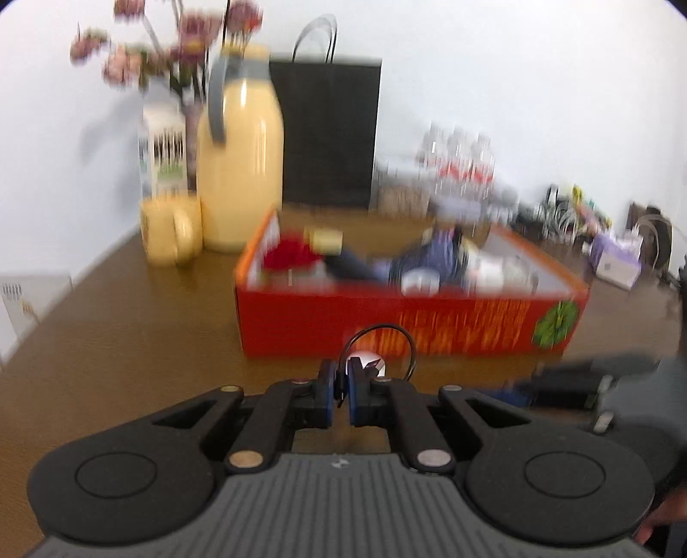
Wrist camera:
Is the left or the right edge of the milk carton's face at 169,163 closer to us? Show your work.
Normal (right, down, forward): [0.79, 0.31, -0.53]
Result: left
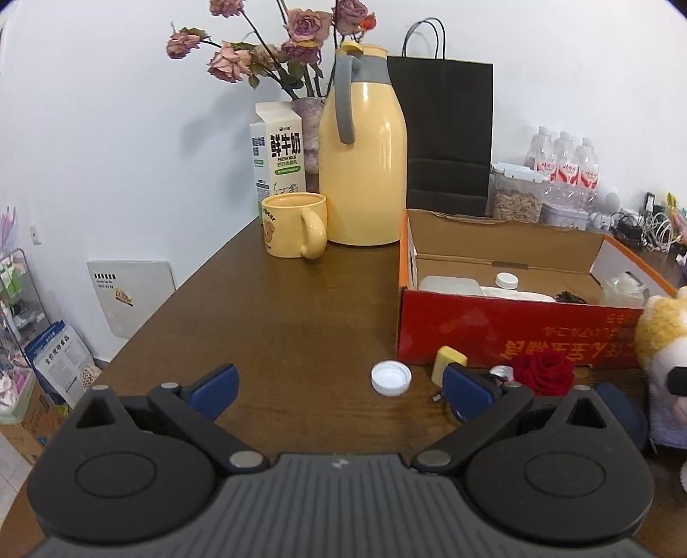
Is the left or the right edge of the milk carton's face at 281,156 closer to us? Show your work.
Normal (right, down, forward): [0.60, 0.34, -0.73]
Result: left
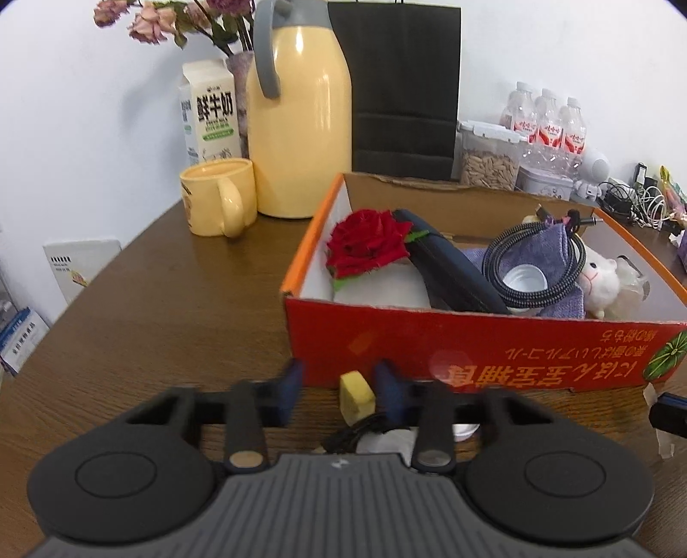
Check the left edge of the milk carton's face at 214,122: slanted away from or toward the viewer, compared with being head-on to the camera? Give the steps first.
Normal (right, down, forward): [0.65, 0.41, -0.64]
Result: toward
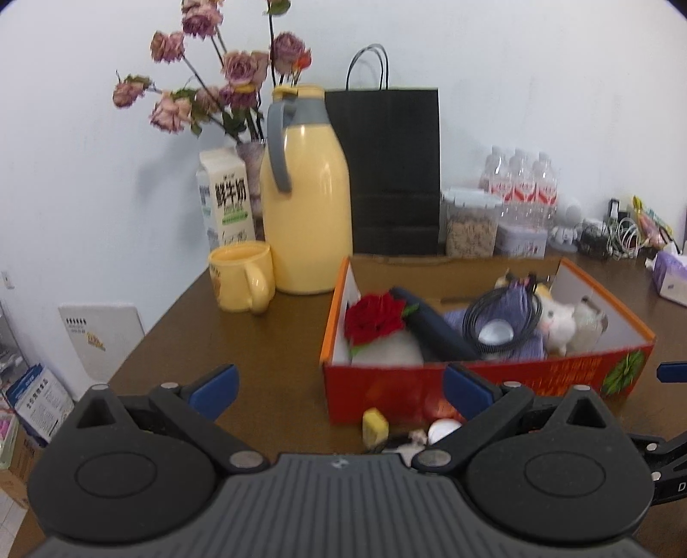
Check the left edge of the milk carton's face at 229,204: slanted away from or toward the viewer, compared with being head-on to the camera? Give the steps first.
Normal (right, down, forward): [0.68, 0.25, -0.69]
Result: toward
